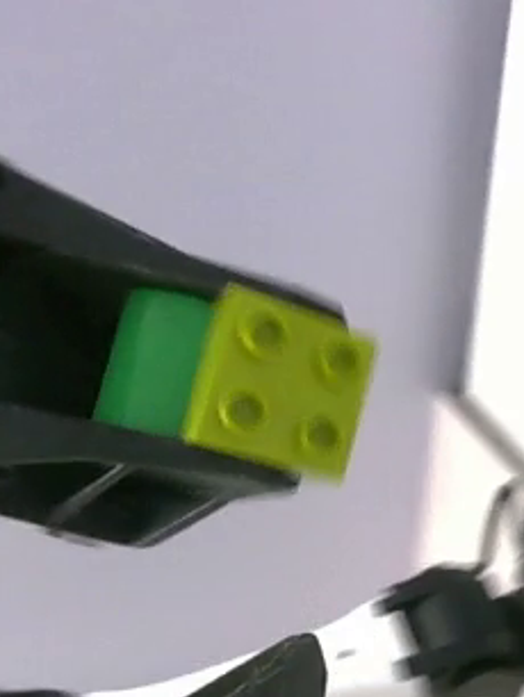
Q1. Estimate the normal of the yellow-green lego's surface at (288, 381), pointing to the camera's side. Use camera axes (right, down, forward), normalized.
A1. [0.19, -0.13, -0.97]

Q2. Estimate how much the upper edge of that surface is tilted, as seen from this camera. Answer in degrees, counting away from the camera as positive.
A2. 5

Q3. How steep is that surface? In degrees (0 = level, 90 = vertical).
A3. 90 degrees

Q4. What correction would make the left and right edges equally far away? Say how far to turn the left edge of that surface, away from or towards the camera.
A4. turn it 13 degrees away from the camera

